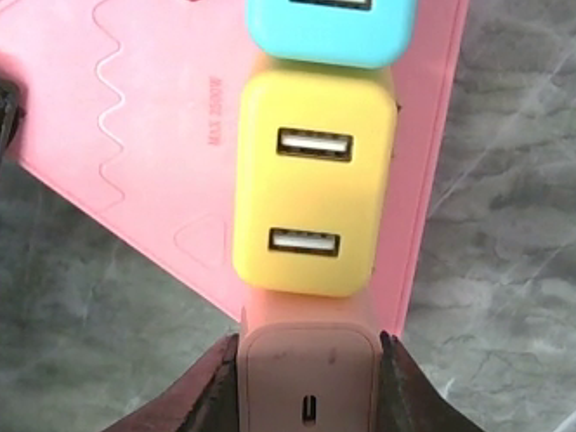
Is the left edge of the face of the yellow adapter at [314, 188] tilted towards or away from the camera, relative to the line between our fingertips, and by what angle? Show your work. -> Normal (right, down, forward): (-0.09, 0.45, -0.89)
Line between the fingertips: (1.00, 0.00, -0.08)
Result: away from the camera by 1 degree
